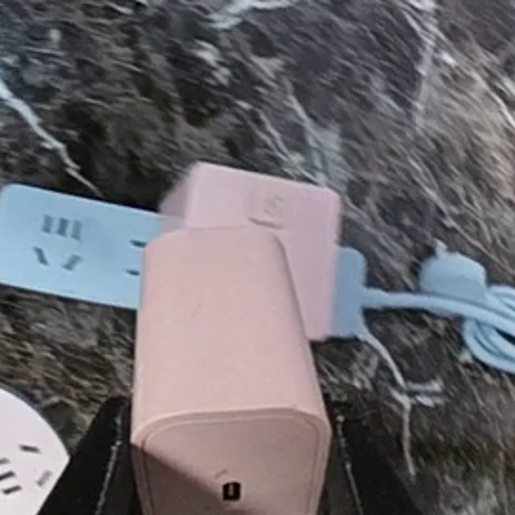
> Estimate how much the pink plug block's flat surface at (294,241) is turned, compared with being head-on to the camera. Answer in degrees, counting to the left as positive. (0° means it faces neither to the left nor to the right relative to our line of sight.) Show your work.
Normal (right, down, forward): x=0.34, y=-0.16, z=-0.93
Result: -23
